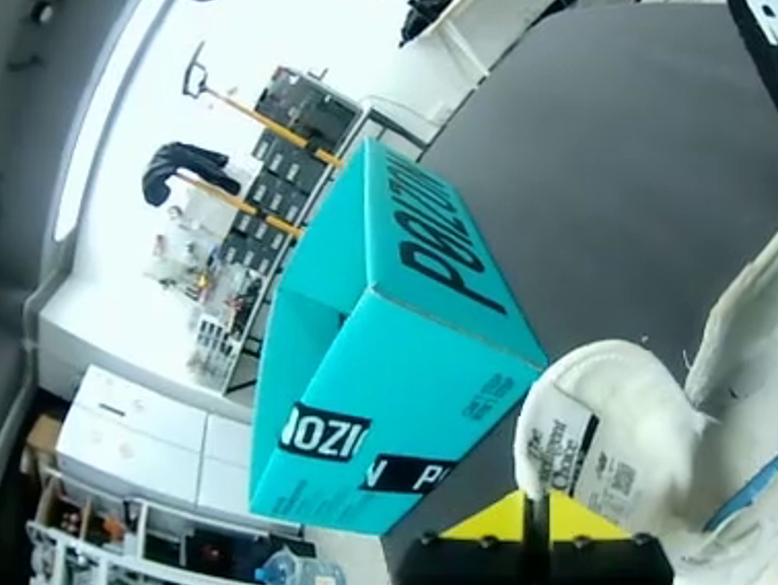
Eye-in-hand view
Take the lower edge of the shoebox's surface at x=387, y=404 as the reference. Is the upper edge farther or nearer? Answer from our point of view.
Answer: Nearer
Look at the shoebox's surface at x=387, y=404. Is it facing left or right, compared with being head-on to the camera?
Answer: Right
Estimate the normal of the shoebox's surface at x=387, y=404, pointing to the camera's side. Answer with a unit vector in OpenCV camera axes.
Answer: x=0.10, y=0.53, z=-0.84
